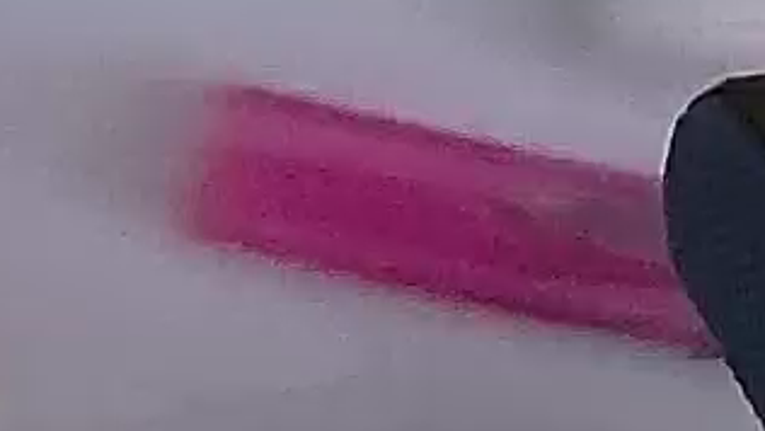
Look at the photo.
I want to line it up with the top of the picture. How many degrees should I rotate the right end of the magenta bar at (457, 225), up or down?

Turn it up by 16°

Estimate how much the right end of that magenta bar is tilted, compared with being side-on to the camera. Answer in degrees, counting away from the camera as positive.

8

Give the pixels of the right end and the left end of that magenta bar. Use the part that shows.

(728, 294) and (187, 144)

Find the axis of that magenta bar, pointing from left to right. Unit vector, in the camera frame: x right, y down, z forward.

(0.95, 0.30, 0.08)

